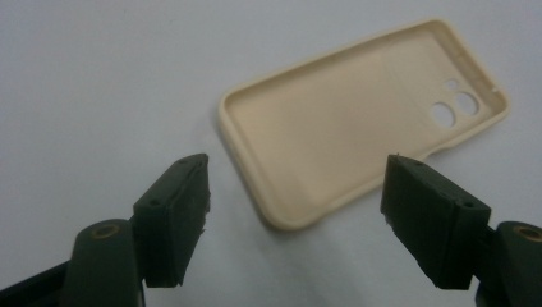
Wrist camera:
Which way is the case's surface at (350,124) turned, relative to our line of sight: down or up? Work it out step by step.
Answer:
Normal (right, down, forward): [0.14, -0.31, -0.94]
Result: Up
